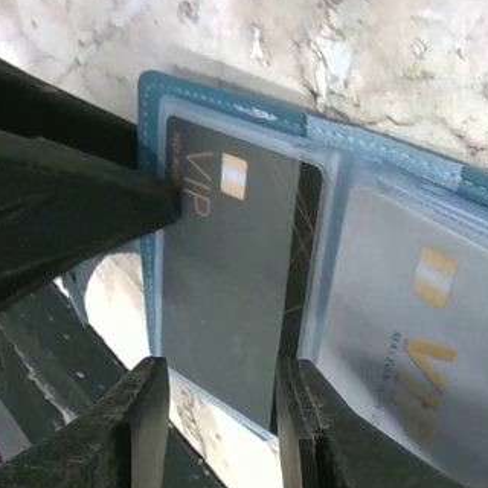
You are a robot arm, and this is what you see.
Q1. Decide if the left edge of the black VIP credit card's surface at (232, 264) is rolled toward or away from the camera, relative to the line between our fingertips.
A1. Away from the camera

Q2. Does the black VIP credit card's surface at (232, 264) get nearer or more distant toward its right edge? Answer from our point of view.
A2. Nearer

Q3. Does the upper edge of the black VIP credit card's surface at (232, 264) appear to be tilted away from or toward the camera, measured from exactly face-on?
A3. Toward the camera

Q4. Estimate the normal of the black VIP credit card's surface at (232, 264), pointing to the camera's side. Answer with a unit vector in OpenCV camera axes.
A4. (-0.70, 0.23, -0.68)

